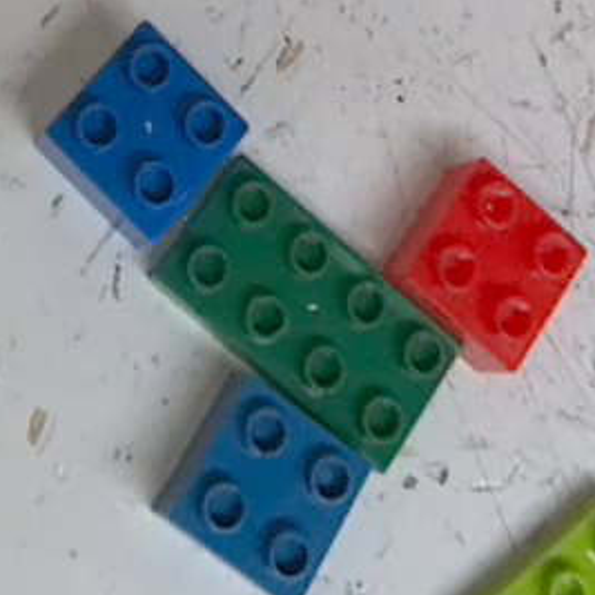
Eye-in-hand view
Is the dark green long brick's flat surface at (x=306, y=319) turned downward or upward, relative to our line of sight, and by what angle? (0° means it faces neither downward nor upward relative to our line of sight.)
0°

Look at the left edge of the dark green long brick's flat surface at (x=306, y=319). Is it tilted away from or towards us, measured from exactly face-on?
towards

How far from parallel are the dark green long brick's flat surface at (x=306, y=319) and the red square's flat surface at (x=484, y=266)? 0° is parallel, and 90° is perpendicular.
6°

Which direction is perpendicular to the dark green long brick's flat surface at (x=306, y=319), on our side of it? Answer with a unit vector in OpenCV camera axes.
x=0.20, y=-0.02, z=-0.98

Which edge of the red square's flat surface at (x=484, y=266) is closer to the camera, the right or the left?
left

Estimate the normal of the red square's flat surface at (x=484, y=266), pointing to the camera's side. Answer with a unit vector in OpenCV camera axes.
x=0.11, y=-0.05, z=-0.99

